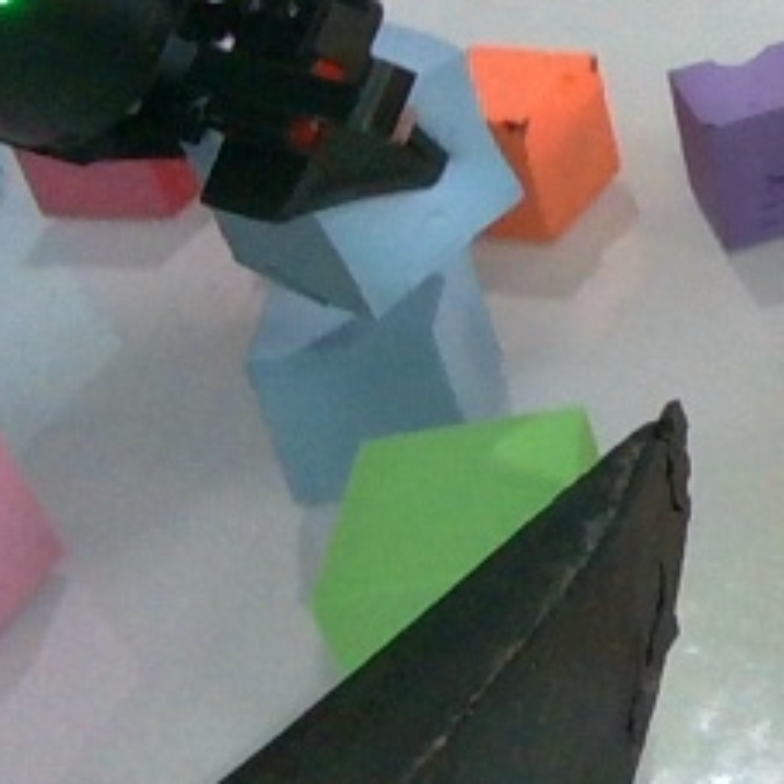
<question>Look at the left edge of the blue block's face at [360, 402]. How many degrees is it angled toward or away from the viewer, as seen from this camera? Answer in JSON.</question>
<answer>{"direction": "away", "degrees": 8}</answer>
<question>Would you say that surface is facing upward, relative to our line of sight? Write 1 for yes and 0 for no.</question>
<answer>0</answer>
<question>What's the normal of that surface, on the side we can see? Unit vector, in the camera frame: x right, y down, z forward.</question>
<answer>(-0.10, 0.65, -0.75)</answer>
